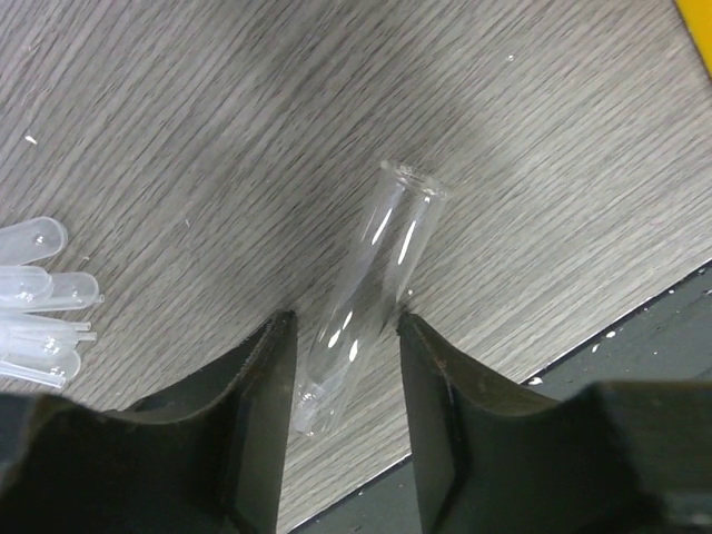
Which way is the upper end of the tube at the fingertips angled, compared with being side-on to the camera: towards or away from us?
towards
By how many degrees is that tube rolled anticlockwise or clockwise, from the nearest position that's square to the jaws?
25 degrees clockwise
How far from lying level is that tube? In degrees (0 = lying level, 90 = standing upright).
1 degree
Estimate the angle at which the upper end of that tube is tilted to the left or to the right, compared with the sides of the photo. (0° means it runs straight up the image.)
26 degrees right
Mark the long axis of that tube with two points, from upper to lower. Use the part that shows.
(424, 173) and (300, 432)
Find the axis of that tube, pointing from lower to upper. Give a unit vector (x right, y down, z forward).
(0.39, -0.85, -0.36)
